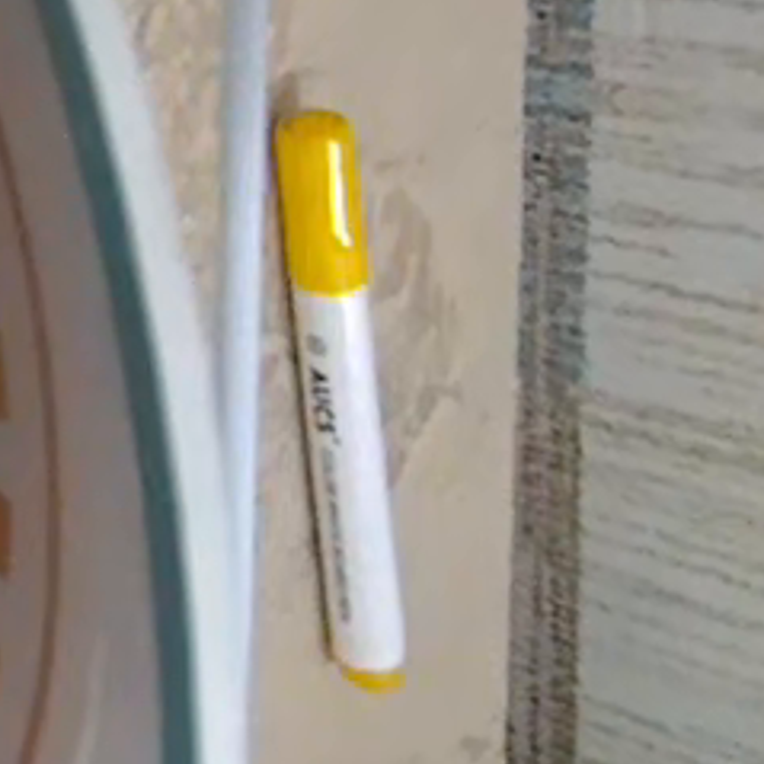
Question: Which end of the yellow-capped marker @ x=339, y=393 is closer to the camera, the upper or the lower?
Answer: upper

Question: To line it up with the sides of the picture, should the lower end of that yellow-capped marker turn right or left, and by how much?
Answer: turn it left by 6°

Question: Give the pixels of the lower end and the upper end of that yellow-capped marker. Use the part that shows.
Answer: x=372, y=689 and x=307, y=109

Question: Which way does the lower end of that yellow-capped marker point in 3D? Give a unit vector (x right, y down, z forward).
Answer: [0.05, 0.85, 0.53]

